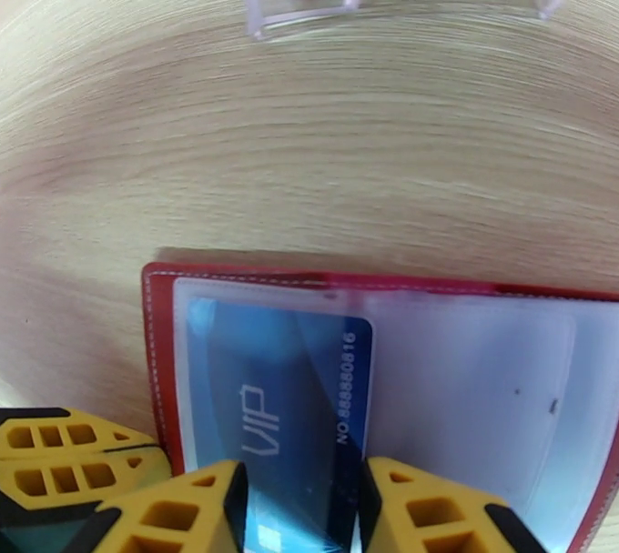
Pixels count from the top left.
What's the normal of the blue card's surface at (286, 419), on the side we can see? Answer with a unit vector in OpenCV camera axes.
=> x=-0.42, y=0.04, z=-0.91
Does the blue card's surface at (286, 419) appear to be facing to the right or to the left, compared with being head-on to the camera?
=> To the left
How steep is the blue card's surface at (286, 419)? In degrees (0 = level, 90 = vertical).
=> 9°
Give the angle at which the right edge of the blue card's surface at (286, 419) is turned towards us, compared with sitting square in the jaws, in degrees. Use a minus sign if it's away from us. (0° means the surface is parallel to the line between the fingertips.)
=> 27
